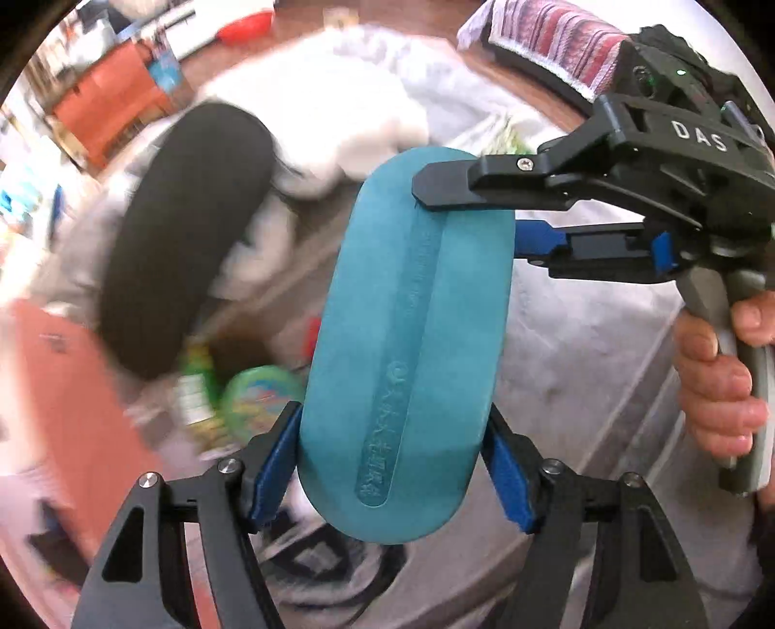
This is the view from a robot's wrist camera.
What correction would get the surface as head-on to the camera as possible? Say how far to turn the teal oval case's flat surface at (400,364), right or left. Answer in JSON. {"turn": "none", "degrees": 0}
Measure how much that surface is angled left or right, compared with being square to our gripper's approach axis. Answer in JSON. {"direction": "left", "degrees": 4}
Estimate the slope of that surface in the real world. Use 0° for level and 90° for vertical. 7°
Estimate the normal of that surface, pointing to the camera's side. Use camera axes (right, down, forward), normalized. [-0.05, -0.12, -0.99]
